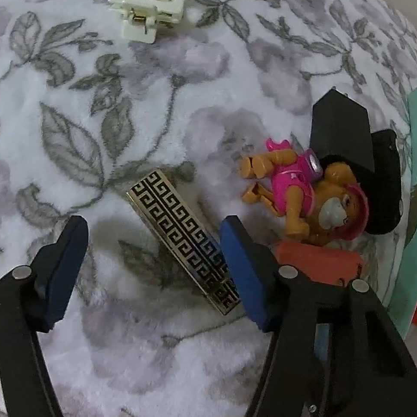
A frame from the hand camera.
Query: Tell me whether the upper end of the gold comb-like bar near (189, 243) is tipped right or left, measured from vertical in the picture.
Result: left
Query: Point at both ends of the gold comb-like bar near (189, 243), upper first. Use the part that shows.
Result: (142, 178) and (236, 307)
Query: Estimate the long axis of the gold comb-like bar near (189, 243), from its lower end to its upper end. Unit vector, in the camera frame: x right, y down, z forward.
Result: (-0.59, -0.81, -0.05)
